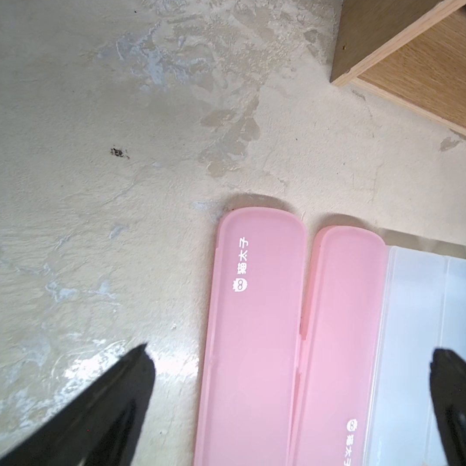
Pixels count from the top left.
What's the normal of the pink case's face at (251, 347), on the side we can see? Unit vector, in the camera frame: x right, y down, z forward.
(0.25, 0.08, -0.97)
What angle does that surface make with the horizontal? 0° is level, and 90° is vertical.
3 degrees
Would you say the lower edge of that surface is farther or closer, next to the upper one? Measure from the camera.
Farther
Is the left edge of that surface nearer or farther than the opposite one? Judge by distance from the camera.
Nearer
